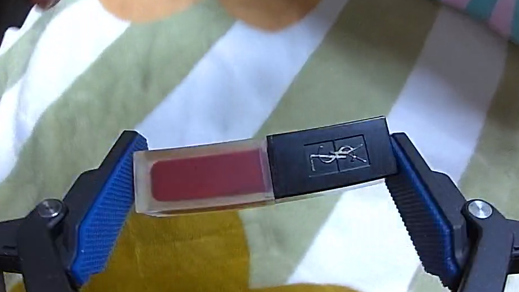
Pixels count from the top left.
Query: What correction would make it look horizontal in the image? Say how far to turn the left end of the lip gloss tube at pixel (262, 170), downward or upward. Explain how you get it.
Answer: Ends: left (131, 185); right (391, 143)
Result: Turn it 9° up.
